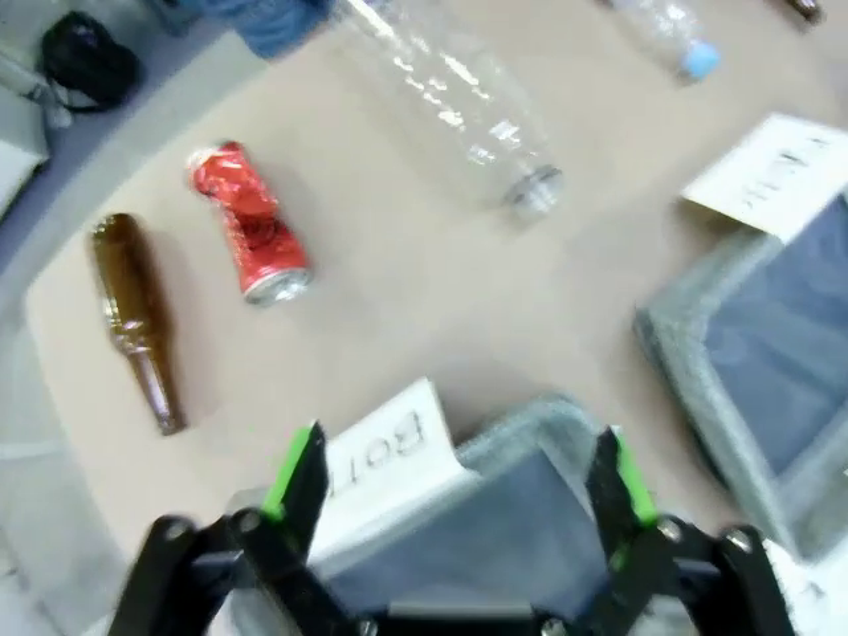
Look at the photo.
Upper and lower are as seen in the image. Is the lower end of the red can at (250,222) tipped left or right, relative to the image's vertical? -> Right
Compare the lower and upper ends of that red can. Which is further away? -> Upper
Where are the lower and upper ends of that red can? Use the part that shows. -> (290,300) and (213,143)
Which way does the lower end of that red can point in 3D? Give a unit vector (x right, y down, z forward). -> [0.50, 0.85, -0.13]
